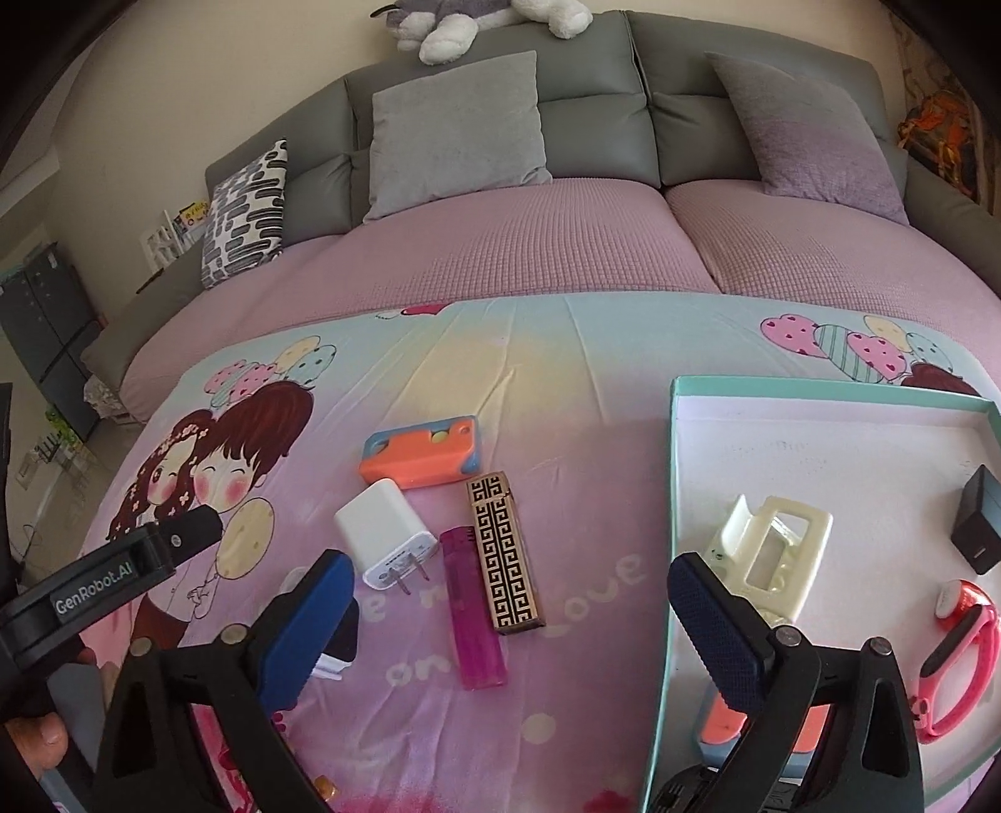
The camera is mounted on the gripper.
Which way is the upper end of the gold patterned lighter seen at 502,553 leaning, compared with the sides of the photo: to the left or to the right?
left
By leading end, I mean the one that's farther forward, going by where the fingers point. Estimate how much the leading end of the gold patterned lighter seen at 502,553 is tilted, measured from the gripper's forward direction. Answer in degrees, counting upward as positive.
34
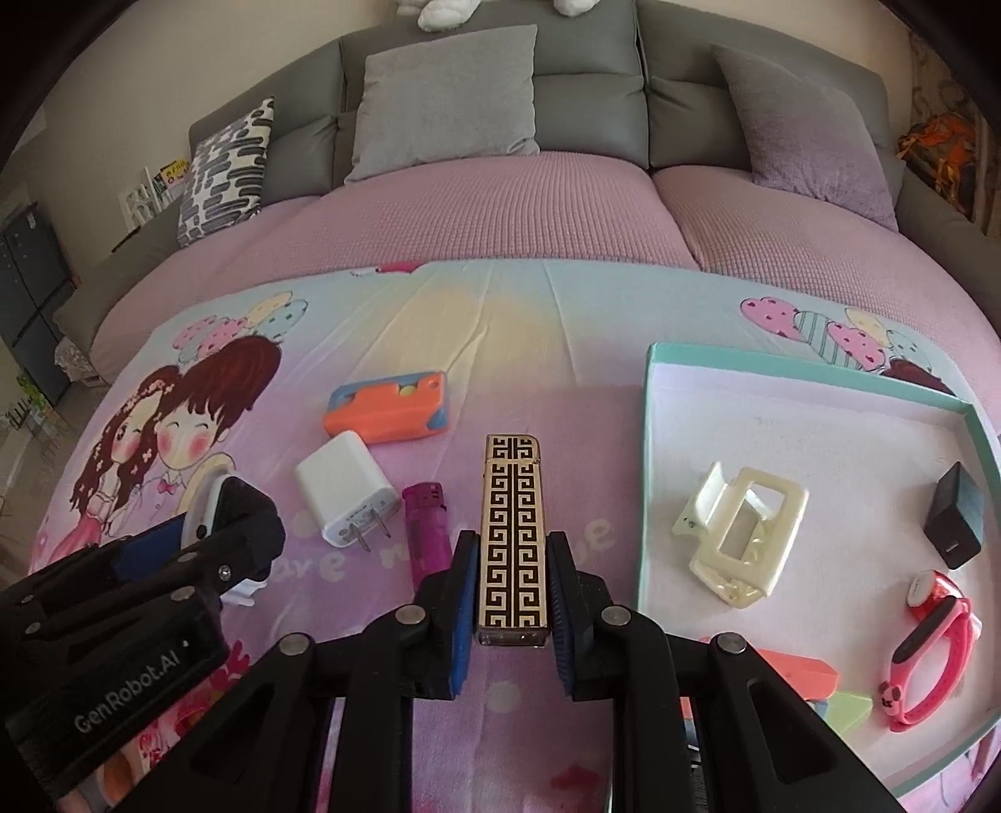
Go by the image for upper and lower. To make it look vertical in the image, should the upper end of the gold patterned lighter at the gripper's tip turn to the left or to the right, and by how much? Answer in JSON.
{"turn": "none", "degrees": 0}
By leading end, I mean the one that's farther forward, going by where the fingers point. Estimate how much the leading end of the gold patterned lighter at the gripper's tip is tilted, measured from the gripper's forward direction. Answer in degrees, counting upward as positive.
24
